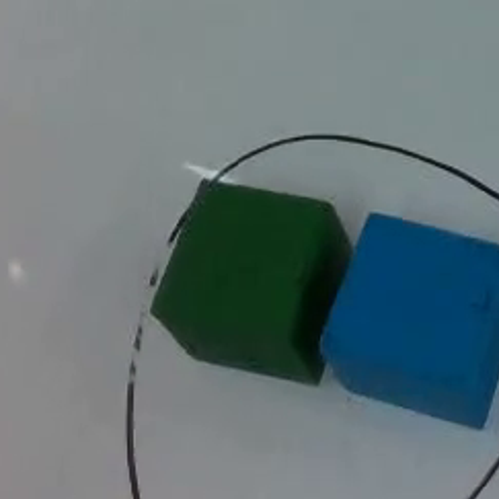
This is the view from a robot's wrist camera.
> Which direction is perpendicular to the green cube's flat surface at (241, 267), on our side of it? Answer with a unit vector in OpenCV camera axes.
x=-0.27, y=-0.39, z=-0.88
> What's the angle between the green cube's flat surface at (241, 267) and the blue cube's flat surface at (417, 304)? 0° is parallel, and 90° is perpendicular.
1°
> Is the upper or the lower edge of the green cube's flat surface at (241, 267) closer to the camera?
lower
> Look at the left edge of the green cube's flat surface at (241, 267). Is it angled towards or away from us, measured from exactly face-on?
away
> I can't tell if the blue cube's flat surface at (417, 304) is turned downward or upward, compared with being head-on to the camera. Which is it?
up
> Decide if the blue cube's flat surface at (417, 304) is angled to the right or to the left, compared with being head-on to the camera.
left
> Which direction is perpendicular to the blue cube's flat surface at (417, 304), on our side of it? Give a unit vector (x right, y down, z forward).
x=-0.25, y=-0.39, z=-0.89
